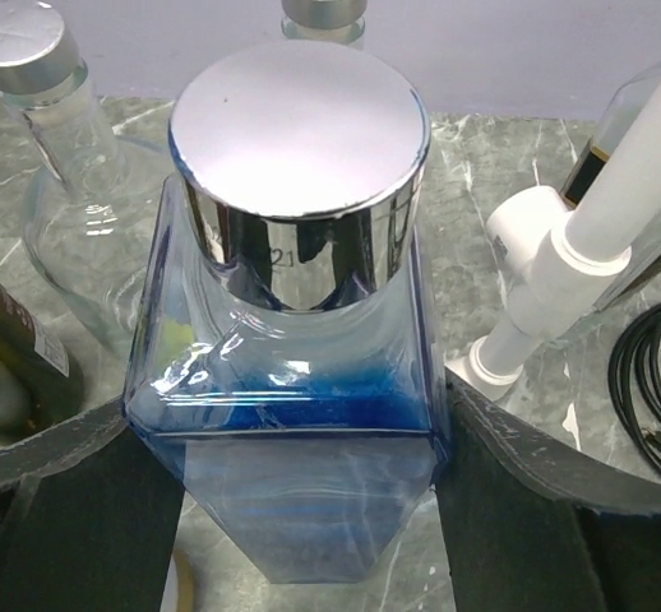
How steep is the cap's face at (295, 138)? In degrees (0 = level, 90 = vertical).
1 degree
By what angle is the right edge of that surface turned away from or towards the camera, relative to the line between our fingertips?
2 degrees away
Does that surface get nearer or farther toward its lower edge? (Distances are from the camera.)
nearer
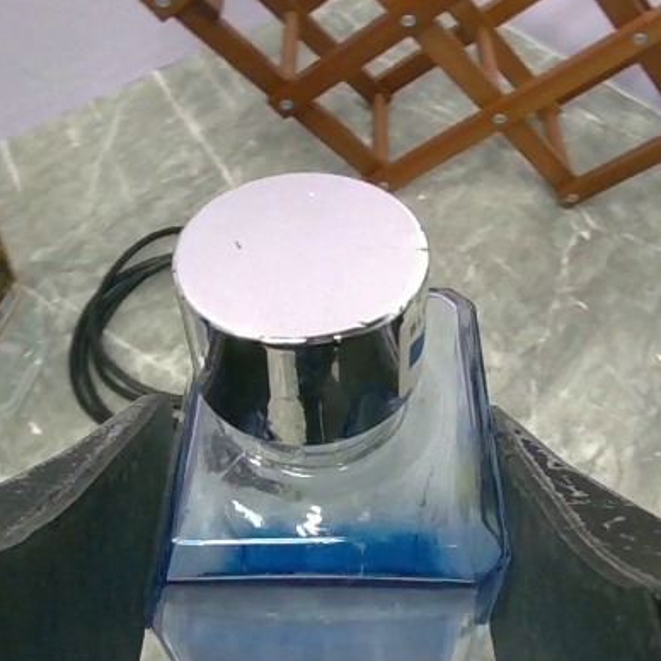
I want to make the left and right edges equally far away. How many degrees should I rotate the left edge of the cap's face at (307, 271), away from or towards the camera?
turn it 5 degrees towards the camera
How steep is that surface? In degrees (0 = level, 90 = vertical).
6 degrees
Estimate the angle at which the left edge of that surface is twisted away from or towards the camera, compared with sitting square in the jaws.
1 degree away
